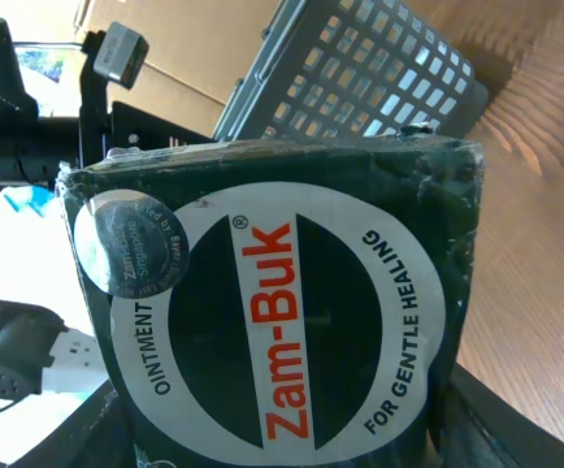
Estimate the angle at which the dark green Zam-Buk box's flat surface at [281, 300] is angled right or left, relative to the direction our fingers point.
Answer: 1° right
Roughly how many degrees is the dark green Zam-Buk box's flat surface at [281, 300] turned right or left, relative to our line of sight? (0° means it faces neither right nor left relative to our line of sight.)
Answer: 2° right
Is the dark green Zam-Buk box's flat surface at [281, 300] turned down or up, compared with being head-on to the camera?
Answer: down
